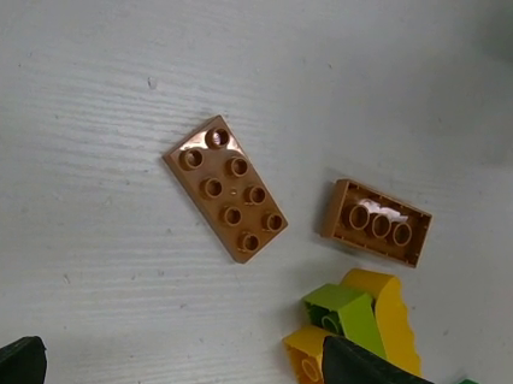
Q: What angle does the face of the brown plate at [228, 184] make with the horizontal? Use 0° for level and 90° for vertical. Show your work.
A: Normal (right, down, forward): (0.46, -0.01, -0.89)
Up: (0.48, -0.02, -0.88)
Result: 1°.
